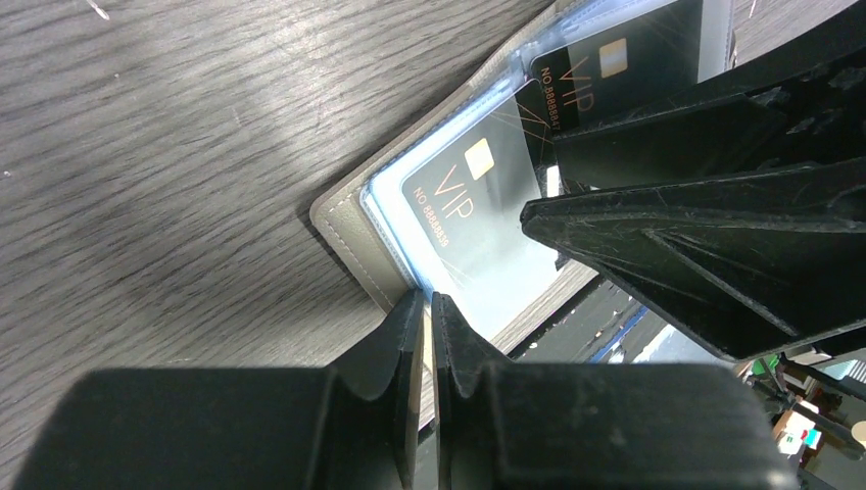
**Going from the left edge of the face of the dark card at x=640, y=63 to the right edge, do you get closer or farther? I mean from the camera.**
Farther

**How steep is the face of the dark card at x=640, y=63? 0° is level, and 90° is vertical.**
19 deg

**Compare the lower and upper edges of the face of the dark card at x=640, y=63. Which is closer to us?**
The upper edge

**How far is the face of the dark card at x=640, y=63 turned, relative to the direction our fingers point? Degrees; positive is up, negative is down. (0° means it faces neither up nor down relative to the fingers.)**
19

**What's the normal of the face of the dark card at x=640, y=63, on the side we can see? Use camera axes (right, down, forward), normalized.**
x=0.32, y=0.49, z=-0.81

